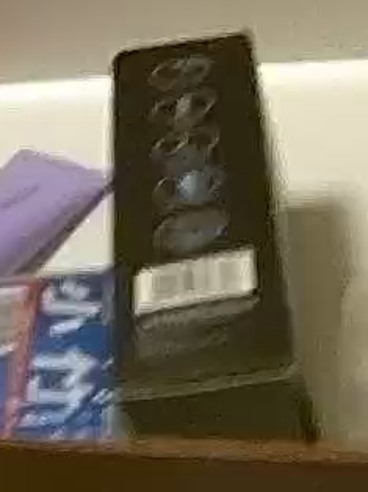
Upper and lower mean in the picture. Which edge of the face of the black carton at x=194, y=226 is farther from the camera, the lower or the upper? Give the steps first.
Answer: Normal (right, down, forward): [-0.23, -0.65, -0.72]
Result: Upper.
